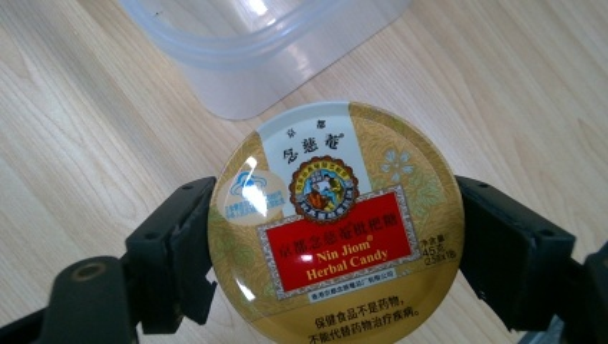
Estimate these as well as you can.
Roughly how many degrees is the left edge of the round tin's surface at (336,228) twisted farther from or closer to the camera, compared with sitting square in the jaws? 0°
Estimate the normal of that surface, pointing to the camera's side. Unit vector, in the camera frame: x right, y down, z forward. x=0.01, y=0.01, z=-1.00
